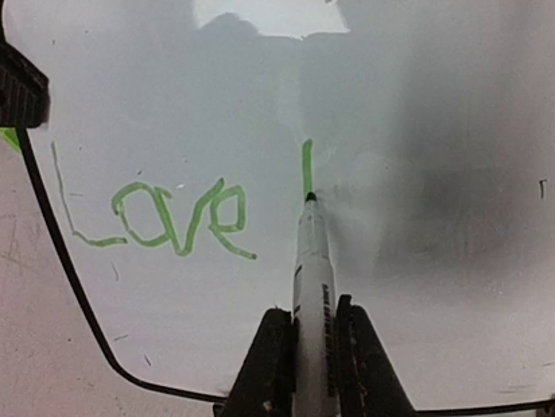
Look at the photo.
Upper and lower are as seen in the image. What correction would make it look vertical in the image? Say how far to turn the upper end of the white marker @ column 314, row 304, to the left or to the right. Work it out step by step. Ends: upper column 313, row 193; lower column 314, row 416
Result: 0 degrees
